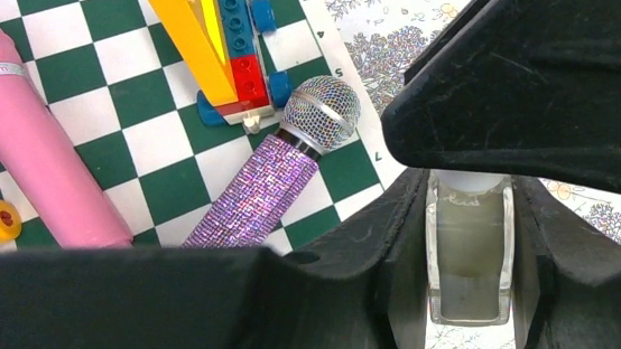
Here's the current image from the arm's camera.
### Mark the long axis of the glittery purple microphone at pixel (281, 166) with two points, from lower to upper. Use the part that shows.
(211, 262) and (344, 82)

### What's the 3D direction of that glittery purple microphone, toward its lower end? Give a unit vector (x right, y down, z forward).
(-0.56, 0.83, 0.00)

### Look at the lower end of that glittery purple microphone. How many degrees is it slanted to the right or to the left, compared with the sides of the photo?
To the left by 36 degrees.

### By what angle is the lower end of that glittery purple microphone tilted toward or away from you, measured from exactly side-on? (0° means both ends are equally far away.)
Away from me by 1 degree.

